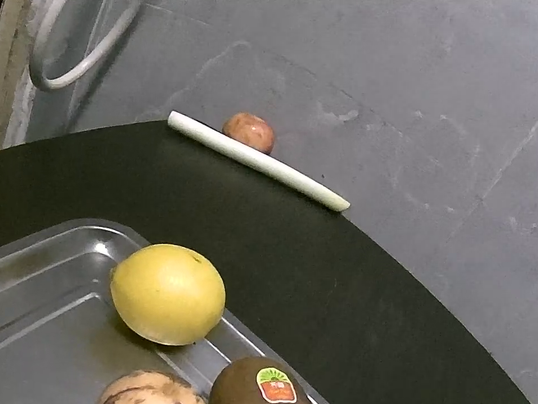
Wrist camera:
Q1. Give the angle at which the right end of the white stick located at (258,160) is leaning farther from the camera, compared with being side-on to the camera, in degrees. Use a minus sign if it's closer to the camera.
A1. 4

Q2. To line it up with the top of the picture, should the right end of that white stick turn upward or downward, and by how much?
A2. turn it 27° upward

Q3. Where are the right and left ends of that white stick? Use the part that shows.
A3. (346,209) and (167,119)

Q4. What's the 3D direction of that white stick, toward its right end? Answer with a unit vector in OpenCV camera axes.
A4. (0.88, 0.46, 0.13)

